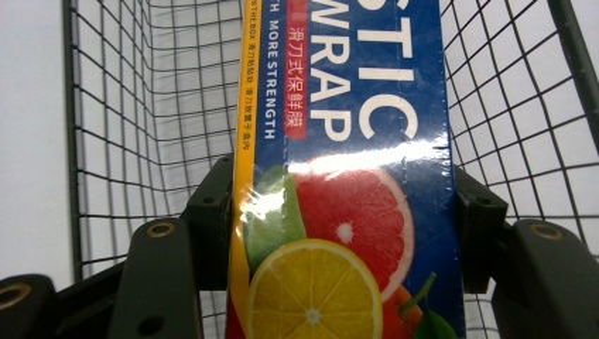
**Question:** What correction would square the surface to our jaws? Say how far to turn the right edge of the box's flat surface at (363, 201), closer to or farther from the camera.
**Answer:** Turn it farther from the camera by 1 degree.

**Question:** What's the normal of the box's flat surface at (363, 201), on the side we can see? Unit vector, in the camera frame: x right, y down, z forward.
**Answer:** (-0.01, -0.19, -0.98)

